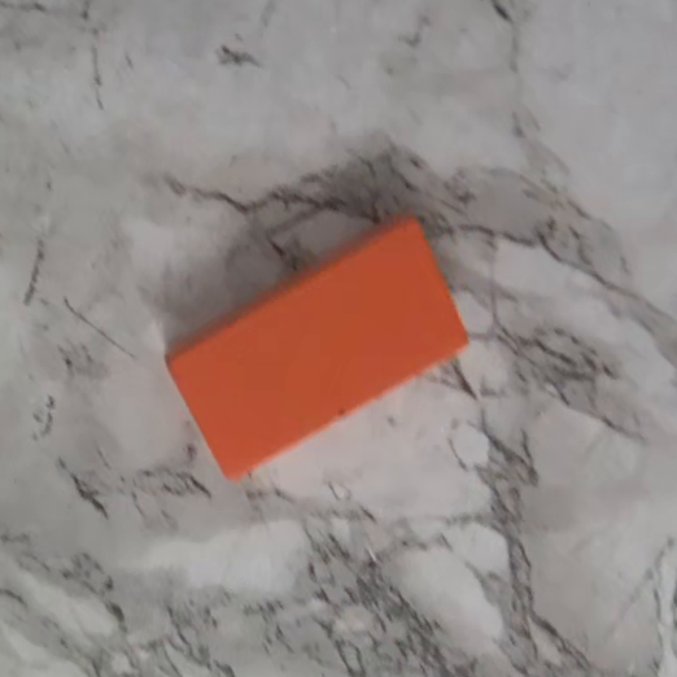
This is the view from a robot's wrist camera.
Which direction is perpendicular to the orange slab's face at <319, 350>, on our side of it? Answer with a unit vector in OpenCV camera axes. x=0.19, y=0.18, z=-0.96
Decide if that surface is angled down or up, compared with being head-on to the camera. down
